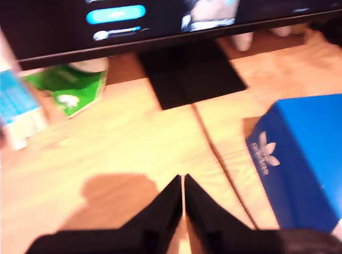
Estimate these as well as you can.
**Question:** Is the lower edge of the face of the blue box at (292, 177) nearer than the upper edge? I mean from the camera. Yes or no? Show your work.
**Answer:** Normal (right, down, forward): x=-0.98, y=0.09, z=-0.18
Result: No.

